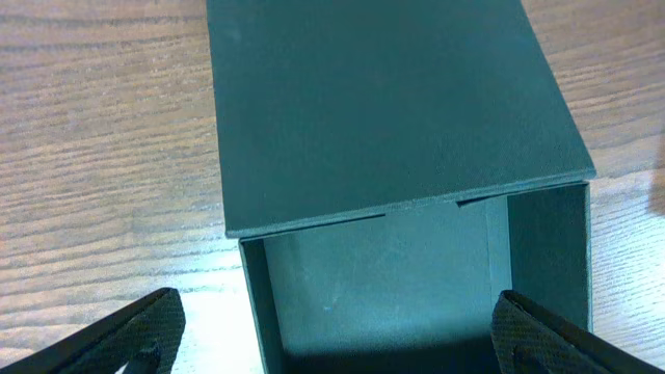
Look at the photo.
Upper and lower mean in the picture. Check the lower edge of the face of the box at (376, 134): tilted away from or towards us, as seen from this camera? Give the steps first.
Normal (right, down, forward): (0.02, -0.31, -0.95)
Result: Towards
